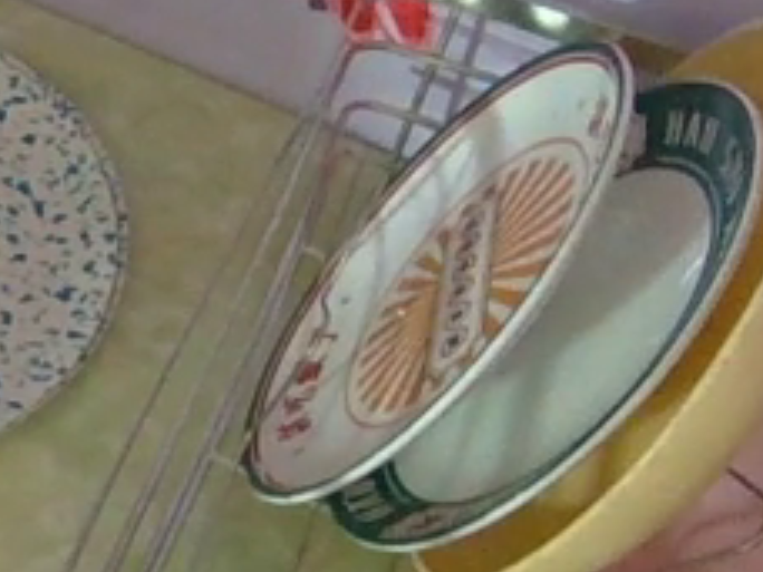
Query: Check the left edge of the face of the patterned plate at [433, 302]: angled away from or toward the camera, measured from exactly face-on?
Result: Away.
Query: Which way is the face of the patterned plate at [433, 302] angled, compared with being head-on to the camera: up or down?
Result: Up.
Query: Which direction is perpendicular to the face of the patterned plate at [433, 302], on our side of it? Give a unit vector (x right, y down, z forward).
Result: (-0.76, -0.57, -0.31)
